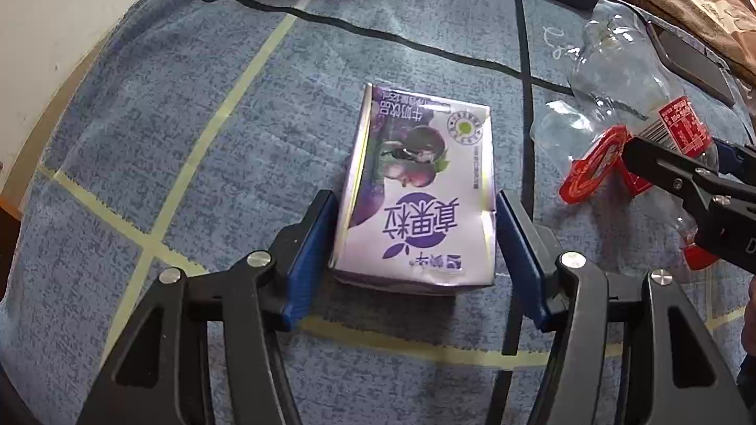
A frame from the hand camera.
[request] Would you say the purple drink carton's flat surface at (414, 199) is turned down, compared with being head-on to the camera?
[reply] no
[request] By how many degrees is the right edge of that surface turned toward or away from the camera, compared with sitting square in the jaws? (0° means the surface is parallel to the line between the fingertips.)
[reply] away from the camera by 9 deg
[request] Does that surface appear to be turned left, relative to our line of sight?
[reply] no
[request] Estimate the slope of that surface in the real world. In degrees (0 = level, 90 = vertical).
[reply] 3 deg
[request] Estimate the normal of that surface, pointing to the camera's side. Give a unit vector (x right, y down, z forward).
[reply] (0.07, -0.28, -0.96)
